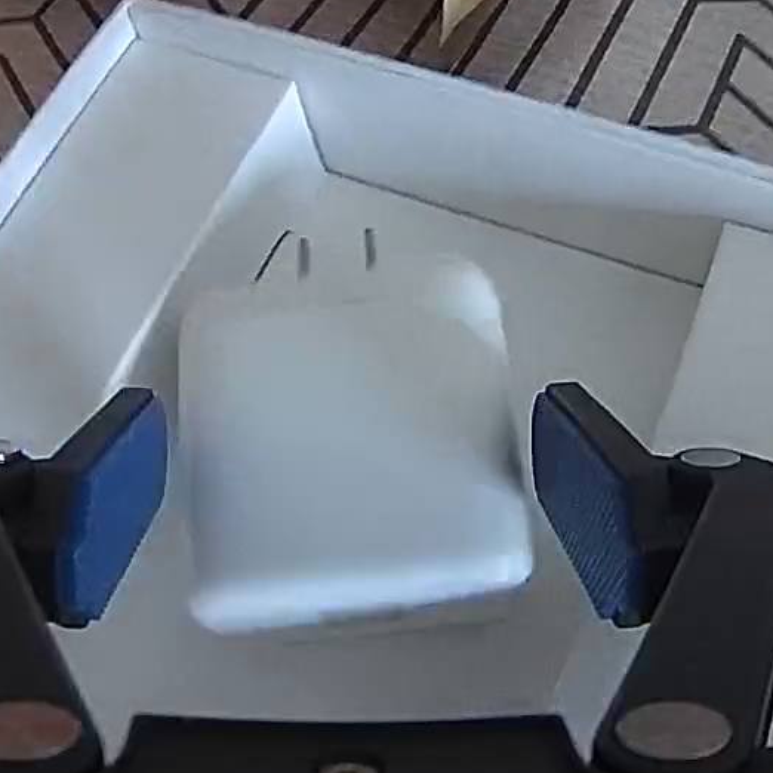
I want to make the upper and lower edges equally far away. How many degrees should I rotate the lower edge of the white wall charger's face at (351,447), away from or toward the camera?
Turn it 20° away from the camera.

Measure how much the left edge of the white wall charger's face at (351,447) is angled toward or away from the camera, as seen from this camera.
8° away from the camera.

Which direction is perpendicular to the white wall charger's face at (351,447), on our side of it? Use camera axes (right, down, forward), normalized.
(-0.11, -0.39, -0.92)

